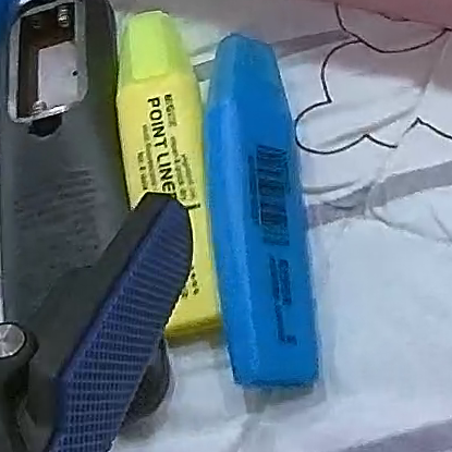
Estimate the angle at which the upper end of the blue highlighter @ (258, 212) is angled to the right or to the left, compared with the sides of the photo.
7° left
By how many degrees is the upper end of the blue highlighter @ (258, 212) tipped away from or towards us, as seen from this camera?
28° away
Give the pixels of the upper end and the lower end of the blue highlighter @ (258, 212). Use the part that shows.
(241, 34) and (283, 388)
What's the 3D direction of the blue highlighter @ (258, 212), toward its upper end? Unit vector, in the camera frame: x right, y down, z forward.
x=-0.07, y=-0.91, z=0.42
